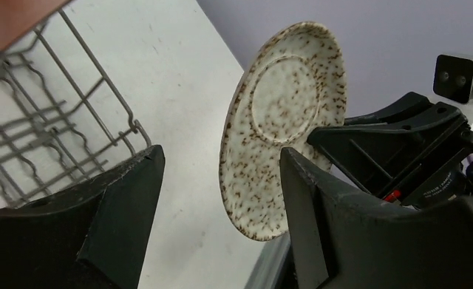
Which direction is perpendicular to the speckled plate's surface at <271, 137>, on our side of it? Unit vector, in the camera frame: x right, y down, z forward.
(0.48, 0.34, -0.81)
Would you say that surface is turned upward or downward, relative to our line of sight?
down
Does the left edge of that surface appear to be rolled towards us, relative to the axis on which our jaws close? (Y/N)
Y
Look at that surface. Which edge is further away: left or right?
right
